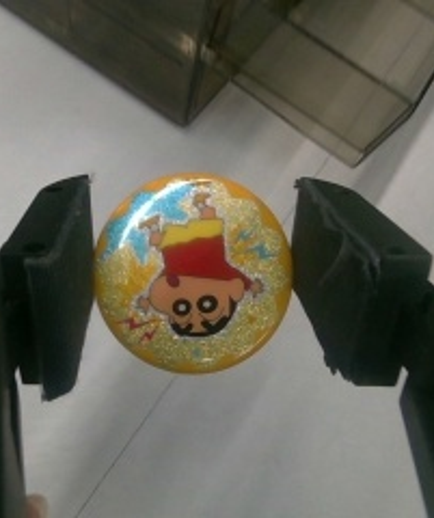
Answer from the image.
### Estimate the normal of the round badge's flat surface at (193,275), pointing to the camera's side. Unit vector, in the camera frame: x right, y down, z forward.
[0.14, -0.03, -0.99]

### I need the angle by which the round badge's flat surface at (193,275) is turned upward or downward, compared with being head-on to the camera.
0 degrees

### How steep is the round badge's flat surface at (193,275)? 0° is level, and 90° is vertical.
18 degrees

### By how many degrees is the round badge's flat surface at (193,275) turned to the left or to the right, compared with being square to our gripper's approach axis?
2 degrees to the right

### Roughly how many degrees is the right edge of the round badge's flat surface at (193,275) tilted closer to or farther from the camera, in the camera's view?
5 degrees farther from the camera

